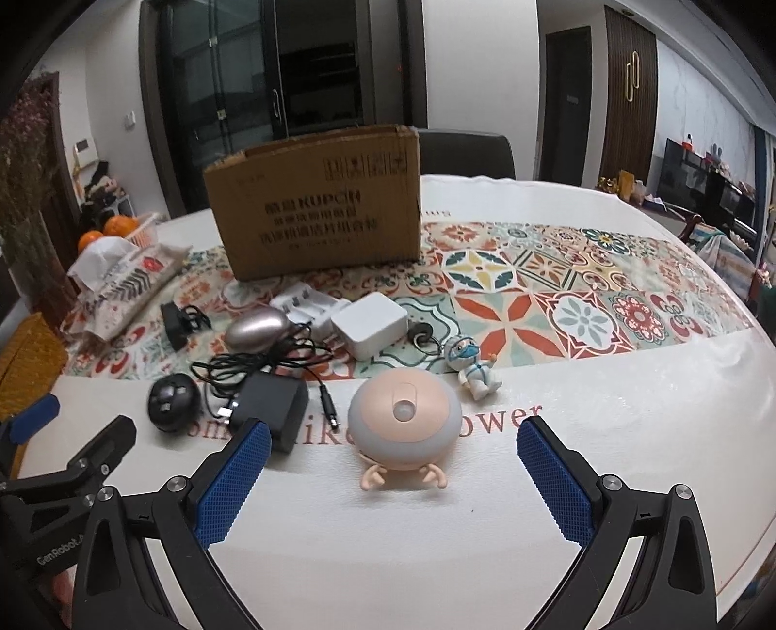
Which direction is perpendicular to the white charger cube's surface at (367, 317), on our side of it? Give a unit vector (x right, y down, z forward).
x=-0.05, y=-0.76, z=-0.64
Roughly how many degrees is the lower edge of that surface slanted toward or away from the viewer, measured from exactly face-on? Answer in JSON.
{"direction": "toward", "degrees": 50}
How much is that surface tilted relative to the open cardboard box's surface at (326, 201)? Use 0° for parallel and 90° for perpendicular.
87 degrees
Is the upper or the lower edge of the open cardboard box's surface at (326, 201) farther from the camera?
the lower edge
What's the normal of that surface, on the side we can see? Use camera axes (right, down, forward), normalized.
x=0.11, y=0.67, z=-0.73
